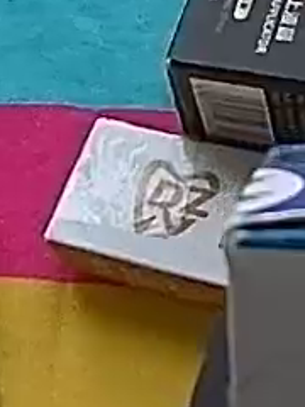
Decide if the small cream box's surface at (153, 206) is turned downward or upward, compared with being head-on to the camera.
up
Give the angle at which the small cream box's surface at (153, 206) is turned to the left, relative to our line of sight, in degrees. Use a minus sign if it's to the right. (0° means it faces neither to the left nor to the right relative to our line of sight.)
15
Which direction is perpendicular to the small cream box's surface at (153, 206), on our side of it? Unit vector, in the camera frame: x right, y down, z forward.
x=-0.23, y=-0.48, z=-0.85
